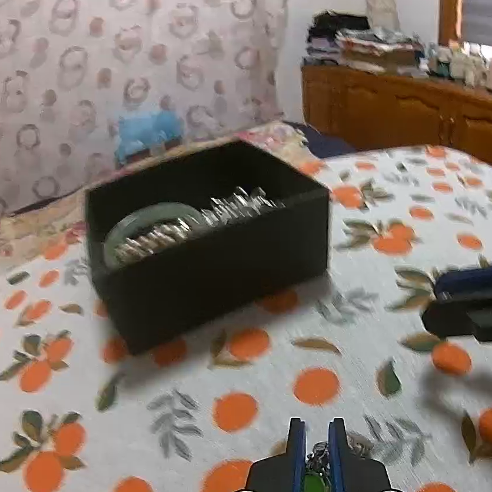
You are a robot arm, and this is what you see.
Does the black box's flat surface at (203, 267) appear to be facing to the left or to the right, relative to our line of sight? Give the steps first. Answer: Normal (right, down, forward): x=0.41, y=0.47, z=-0.78
Result: Right.
